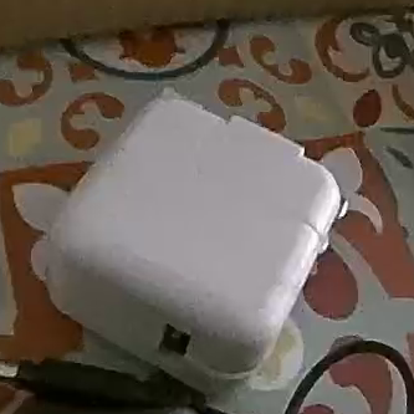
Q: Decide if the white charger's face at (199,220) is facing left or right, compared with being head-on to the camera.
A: Right.
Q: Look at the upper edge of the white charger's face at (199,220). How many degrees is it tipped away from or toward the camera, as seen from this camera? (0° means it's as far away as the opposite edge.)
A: 35° away from the camera.
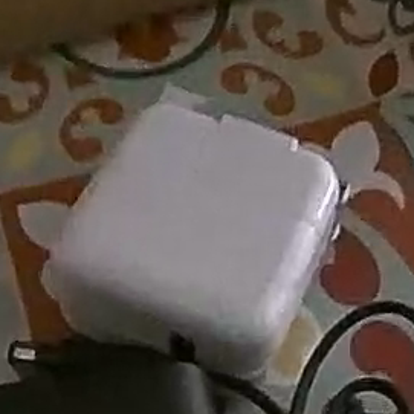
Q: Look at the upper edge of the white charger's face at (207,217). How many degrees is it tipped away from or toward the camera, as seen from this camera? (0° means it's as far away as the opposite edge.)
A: 34° away from the camera.
